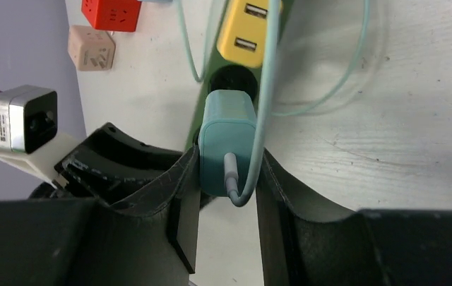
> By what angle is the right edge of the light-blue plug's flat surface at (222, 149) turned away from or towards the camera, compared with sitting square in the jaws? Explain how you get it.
Normal (right, down, forward): [0.04, 0.33, -0.94]
Line between the fingertips: [1.00, 0.00, -0.02]
Result: Away by 3 deg.
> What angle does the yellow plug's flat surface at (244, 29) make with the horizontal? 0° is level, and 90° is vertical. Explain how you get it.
Normal (right, down, forward): [-0.01, 0.40, -0.91]
Up: [-0.72, 0.19, -0.66]
Result: 46 deg.
